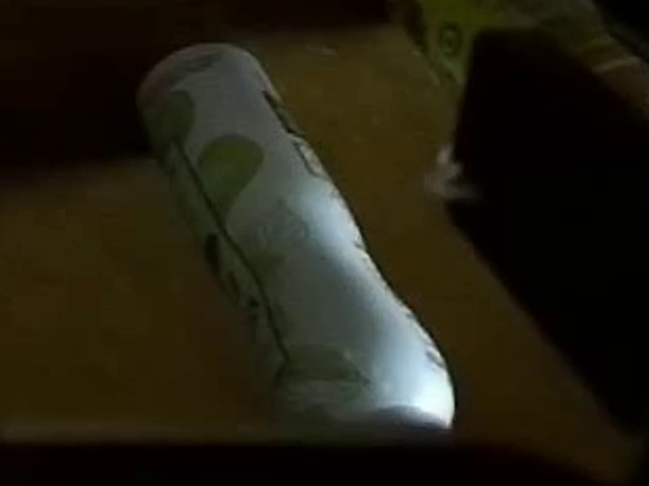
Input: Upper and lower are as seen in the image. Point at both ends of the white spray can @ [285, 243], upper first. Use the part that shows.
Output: [186, 47] and [394, 456]
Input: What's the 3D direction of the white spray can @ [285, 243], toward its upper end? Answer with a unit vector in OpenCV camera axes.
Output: (-0.33, -0.67, 0.66)
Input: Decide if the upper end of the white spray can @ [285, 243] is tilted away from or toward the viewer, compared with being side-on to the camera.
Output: Away.
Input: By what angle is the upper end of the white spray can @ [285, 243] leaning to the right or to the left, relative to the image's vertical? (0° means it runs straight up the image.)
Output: Left by 27 degrees.
